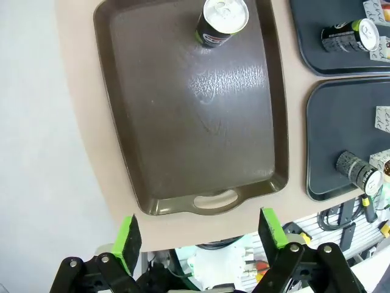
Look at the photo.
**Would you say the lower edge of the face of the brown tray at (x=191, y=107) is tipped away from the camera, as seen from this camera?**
Yes.

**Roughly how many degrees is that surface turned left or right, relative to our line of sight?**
2° right.

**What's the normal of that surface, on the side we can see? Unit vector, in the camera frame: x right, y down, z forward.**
x=0.06, y=0.32, z=-0.95

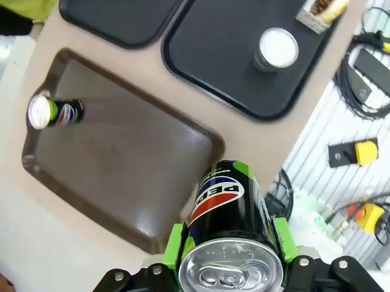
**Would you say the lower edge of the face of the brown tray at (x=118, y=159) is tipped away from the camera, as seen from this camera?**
Yes.

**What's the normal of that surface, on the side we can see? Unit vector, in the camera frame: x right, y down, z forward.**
x=-0.10, y=0.18, z=-0.98

